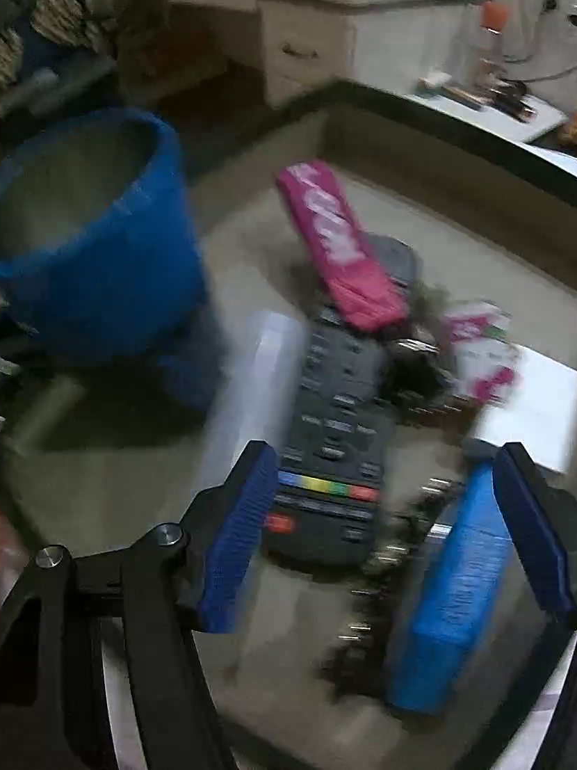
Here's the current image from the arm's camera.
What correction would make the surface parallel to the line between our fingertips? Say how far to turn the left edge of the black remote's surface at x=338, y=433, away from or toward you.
turn it 6° away from me
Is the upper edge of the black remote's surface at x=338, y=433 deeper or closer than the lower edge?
deeper
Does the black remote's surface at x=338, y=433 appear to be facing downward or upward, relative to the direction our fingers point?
up
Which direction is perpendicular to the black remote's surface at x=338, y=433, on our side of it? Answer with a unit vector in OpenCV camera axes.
x=-0.09, y=-0.37, z=-0.92
